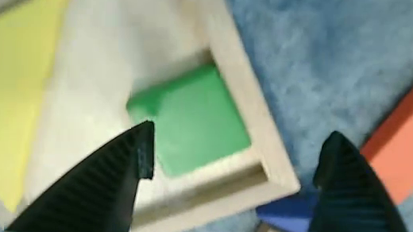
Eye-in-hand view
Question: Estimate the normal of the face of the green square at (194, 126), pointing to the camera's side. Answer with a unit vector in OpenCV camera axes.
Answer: x=0.14, y=0.50, z=-0.85

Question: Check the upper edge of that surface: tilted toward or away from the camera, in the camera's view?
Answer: toward

